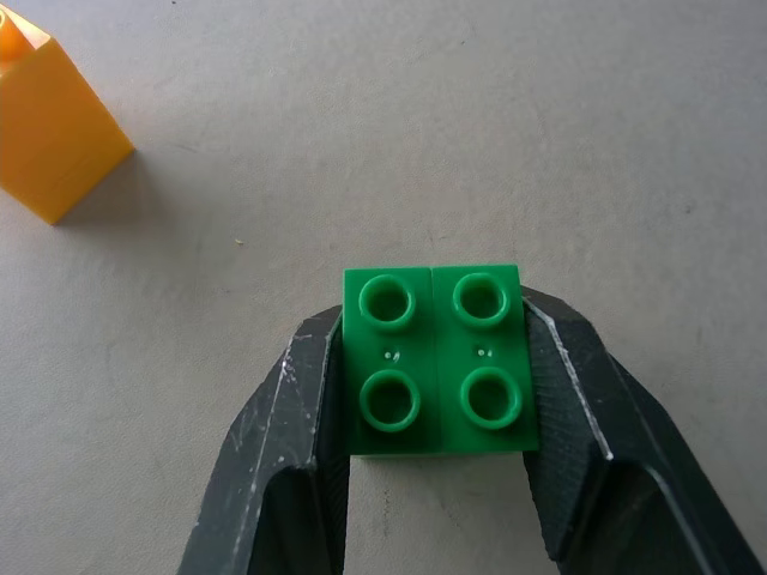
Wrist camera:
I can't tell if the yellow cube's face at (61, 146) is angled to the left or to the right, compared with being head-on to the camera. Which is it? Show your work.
Normal (right, down, forward): x=0.77, y=0.57, z=-0.28
Result: to the right
